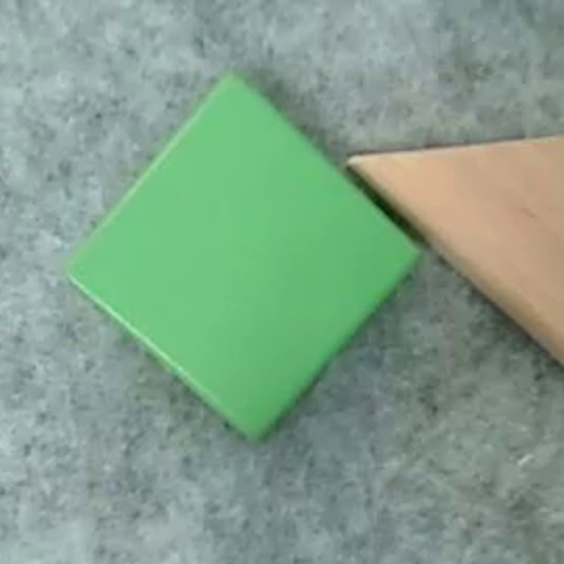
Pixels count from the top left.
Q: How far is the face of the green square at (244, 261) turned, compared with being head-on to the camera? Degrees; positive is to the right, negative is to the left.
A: 2
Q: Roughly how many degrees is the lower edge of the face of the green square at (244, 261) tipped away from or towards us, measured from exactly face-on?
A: towards by 5°
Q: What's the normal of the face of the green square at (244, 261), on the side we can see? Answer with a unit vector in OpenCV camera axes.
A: x=0.07, y=-0.06, z=-1.00
